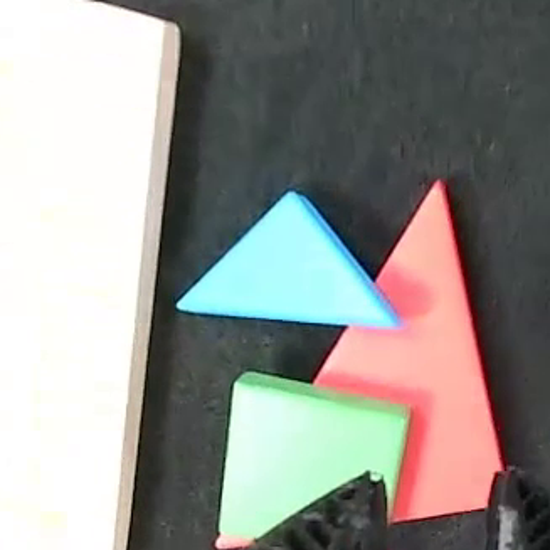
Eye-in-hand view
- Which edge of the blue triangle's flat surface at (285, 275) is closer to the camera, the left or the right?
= Right
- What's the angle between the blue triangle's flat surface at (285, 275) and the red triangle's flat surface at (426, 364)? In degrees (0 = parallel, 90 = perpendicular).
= 4°
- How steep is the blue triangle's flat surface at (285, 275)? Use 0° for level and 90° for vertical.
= 5°
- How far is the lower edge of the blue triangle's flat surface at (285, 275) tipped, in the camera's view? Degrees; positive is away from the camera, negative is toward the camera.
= 12
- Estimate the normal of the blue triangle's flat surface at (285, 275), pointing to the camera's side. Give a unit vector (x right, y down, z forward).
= [-0.32, 0.19, -0.93]
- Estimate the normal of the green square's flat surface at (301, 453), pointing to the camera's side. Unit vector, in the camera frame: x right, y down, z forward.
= [-0.28, 0.16, -0.95]
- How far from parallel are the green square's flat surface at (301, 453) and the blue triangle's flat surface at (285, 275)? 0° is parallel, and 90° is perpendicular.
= 3°
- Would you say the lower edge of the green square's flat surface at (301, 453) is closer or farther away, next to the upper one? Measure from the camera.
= Farther away
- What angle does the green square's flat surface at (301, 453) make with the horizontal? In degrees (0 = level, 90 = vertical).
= 3°
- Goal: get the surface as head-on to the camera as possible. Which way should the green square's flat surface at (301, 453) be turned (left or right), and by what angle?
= Turn it 15° right
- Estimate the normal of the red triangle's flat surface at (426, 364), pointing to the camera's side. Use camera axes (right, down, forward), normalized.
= [-0.26, 0.17, -0.95]
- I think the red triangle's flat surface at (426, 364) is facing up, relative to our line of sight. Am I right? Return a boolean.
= False
